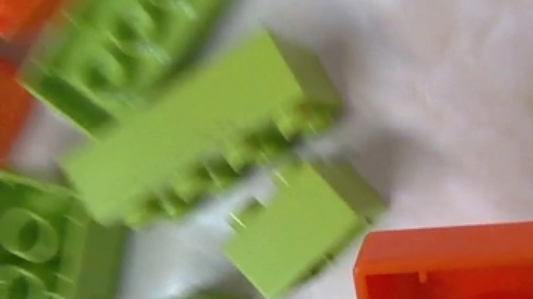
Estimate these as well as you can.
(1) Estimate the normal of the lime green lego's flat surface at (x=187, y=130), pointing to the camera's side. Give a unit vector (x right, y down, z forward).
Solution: [-0.42, -0.03, -0.91]
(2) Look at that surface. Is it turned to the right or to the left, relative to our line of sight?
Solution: Left
